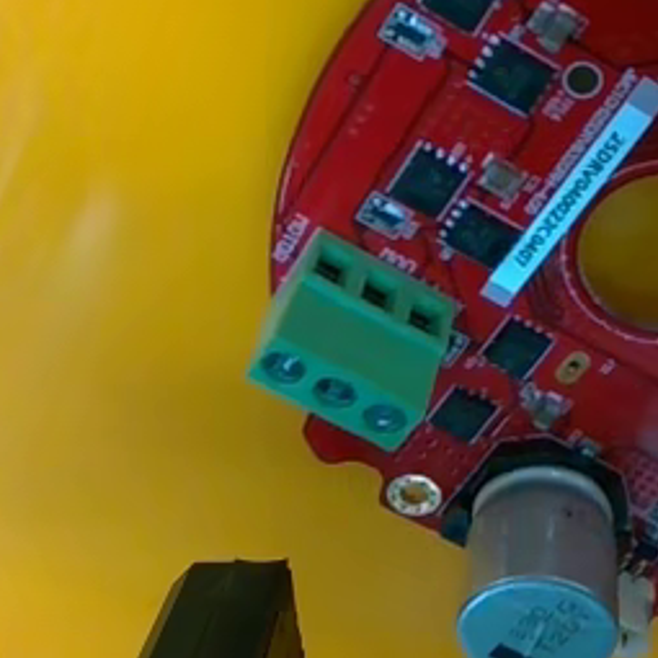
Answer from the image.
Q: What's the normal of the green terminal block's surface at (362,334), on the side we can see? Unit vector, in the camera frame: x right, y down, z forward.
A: x=0.41, y=-0.49, z=-0.77
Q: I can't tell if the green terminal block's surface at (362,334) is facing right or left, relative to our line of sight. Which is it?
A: right
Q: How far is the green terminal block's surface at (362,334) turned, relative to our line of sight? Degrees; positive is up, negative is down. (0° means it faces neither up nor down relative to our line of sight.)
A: 32
